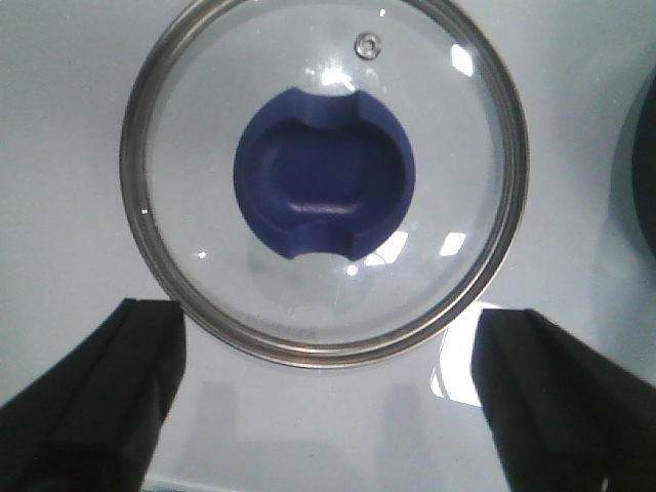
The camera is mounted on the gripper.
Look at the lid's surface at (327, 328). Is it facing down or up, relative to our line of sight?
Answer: Down.
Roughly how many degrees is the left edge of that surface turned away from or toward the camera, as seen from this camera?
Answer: 1° away.
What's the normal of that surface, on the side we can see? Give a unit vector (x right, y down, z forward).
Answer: (-0.01, 0.19, -0.98)
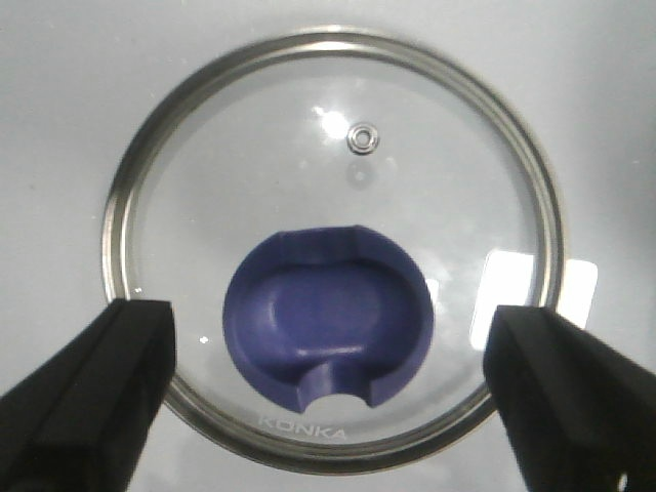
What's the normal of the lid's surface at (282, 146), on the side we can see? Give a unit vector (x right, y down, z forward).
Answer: (-0.03, 0.30, -0.95)
